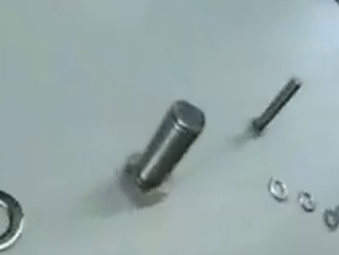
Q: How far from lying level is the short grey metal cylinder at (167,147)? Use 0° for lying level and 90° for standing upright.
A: 84°
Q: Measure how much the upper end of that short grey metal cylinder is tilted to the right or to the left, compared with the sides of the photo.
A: 35° right
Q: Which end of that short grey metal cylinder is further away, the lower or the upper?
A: lower
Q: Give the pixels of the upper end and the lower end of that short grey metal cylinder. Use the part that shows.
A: (195,106) and (138,187)
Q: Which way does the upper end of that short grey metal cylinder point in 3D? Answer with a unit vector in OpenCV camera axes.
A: x=0.44, y=-0.65, z=-0.62
